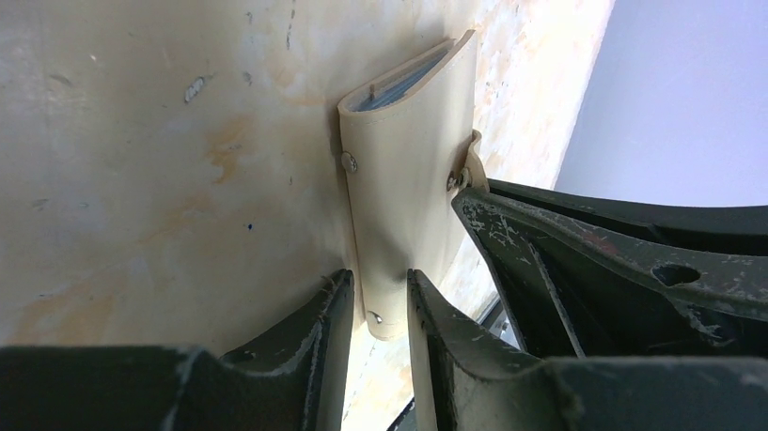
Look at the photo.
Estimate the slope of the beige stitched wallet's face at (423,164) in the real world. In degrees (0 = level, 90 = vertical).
2 degrees
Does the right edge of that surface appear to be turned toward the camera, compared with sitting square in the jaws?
no
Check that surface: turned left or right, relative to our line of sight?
right
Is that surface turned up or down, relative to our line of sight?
down
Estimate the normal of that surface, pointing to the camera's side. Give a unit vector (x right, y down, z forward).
(0.81, 0.33, -0.48)
